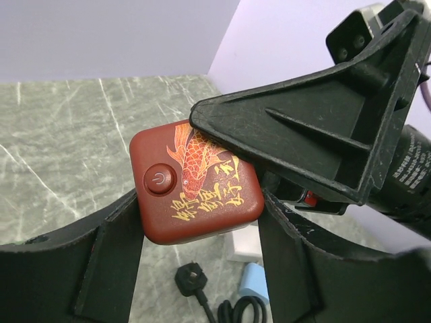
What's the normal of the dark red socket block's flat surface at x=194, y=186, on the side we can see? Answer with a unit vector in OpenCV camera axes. [-0.03, -0.26, -0.97]
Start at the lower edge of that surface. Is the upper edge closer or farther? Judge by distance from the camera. farther
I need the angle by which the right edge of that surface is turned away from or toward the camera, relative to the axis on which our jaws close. 2 degrees toward the camera
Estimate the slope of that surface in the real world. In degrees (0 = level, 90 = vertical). 41 degrees
